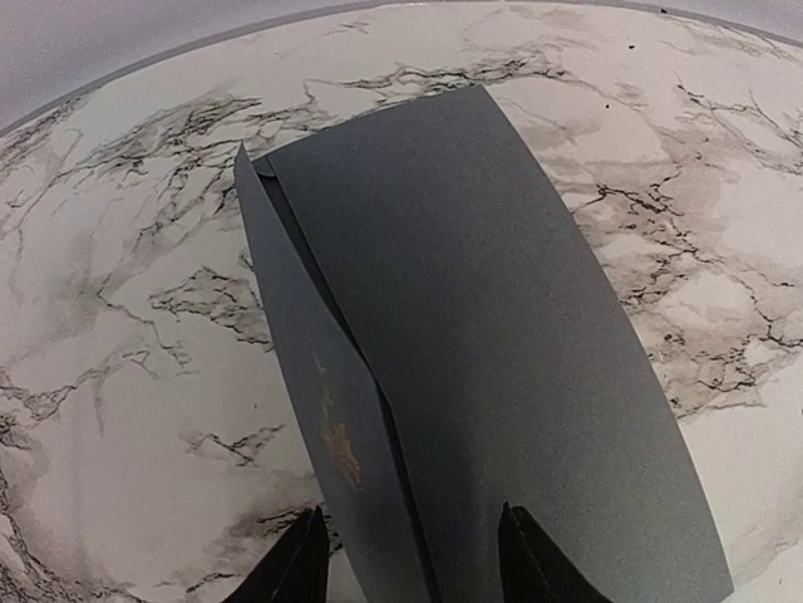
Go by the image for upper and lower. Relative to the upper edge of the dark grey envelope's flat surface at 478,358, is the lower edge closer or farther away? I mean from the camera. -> Closer.
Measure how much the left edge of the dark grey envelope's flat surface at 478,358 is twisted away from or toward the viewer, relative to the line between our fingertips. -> 3° away from the viewer.
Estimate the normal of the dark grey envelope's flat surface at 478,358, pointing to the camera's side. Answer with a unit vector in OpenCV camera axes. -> x=-0.08, y=-0.34, z=-0.94
